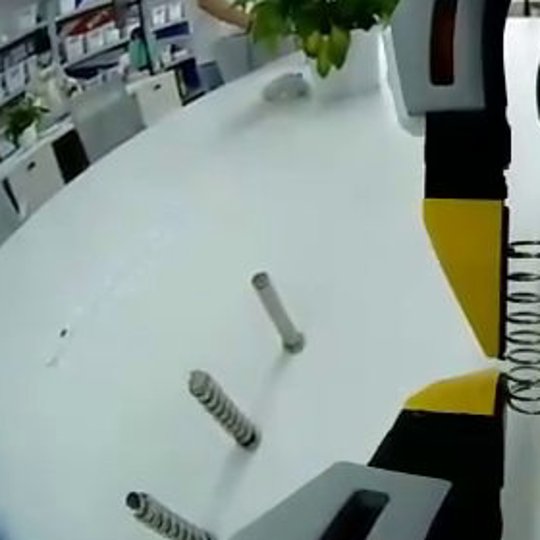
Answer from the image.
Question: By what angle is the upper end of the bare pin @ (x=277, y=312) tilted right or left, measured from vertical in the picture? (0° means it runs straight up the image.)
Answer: left by 29 degrees

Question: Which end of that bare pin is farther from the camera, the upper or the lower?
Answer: lower

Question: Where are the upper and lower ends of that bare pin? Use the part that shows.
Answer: (x=256, y=273) and (x=299, y=351)

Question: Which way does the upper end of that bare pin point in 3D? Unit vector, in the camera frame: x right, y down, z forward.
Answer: x=-0.36, y=-0.75, z=-0.55

